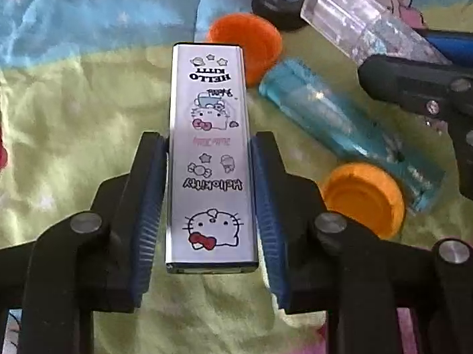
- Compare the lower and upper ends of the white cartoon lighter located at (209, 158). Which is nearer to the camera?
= Lower
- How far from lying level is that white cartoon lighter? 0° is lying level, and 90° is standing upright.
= 1 deg
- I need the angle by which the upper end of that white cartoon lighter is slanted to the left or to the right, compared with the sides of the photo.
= 0 deg
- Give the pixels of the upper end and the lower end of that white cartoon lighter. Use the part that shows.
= (208, 42) and (209, 273)
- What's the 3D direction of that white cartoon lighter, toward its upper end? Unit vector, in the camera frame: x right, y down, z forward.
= [-0.04, -0.92, 0.39]
